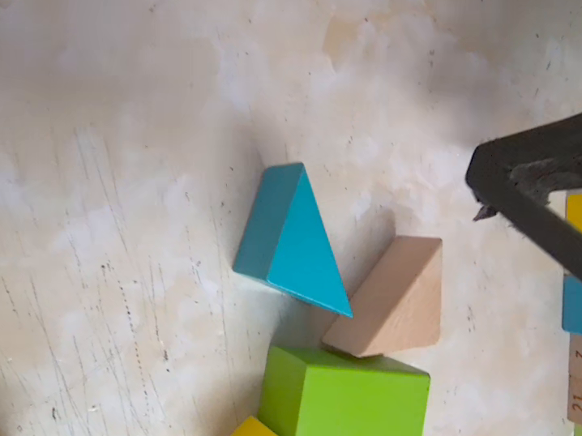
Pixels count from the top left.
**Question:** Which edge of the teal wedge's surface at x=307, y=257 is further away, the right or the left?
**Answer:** right

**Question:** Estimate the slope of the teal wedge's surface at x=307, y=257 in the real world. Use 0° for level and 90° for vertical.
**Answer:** 0 deg

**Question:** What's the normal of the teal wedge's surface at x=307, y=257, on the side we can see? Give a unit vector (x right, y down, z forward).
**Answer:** x=0.50, y=0.01, z=-0.87

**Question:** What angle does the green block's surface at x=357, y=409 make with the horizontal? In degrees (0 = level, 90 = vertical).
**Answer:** 1 deg

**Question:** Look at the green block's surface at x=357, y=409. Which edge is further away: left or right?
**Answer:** right

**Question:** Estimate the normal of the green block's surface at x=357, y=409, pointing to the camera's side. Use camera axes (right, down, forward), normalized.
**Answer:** x=0.49, y=0.03, z=-0.87

